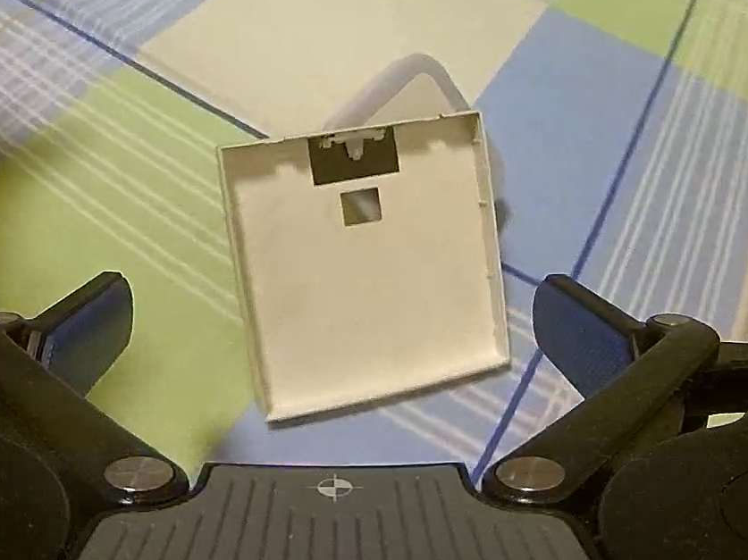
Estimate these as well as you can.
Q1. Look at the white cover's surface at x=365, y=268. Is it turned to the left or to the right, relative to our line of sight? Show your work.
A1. Normal (right, down, forward): [0.32, 0.13, -0.94]
Result: to the right

